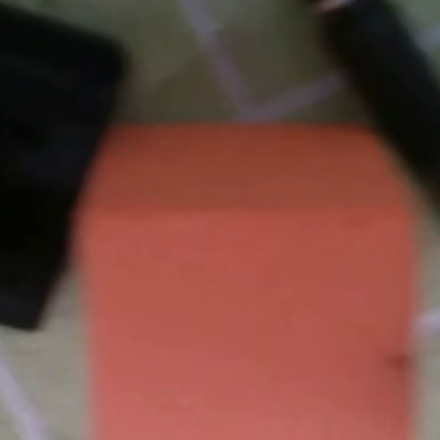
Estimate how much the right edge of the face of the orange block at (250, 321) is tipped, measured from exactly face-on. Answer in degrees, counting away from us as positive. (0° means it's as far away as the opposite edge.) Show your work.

Normal (right, down, forward): [0.02, 0.31, -0.95]
Result: 4

